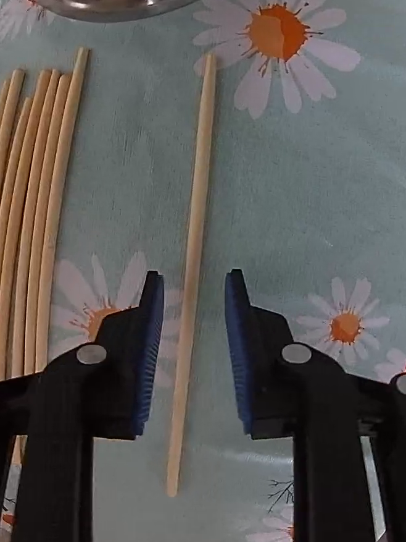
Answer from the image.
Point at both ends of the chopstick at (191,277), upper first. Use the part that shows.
(211,53) and (171,496)
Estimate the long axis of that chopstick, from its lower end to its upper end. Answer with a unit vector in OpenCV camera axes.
x=0.09, y=-0.97, z=-0.24
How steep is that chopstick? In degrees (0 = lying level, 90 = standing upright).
0 degrees
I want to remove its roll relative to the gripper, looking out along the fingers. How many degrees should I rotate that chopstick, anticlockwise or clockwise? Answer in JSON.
{"turn": "anticlockwise", "degrees": 5}
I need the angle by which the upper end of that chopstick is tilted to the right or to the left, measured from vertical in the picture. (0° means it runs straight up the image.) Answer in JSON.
{"direction": "right", "degrees": 5}
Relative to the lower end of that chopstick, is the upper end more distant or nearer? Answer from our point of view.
Nearer
